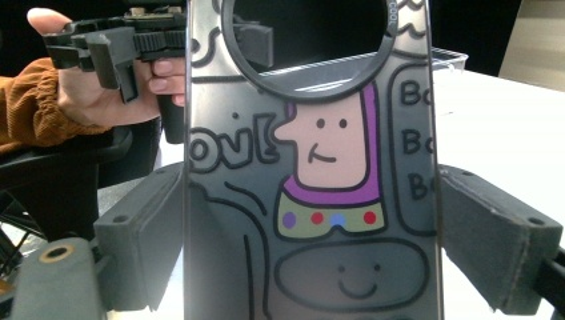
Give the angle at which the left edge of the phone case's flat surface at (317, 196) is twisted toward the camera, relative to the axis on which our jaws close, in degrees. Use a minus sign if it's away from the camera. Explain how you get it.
Normal (right, down, forward): (-0.06, -0.07, -1.00)
Line between the fingertips: (1.00, 0.01, 0.01)
Result: -4
